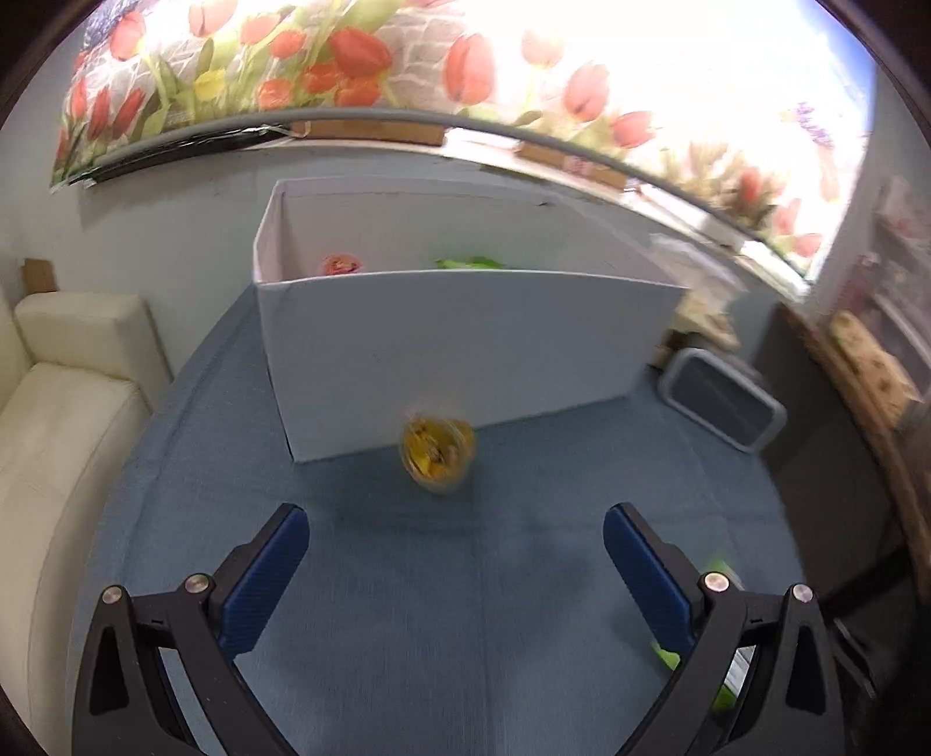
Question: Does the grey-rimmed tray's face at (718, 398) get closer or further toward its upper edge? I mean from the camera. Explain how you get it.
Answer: Normal (right, down, forward): (-0.50, 0.48, -0.72)
Result: Closer.

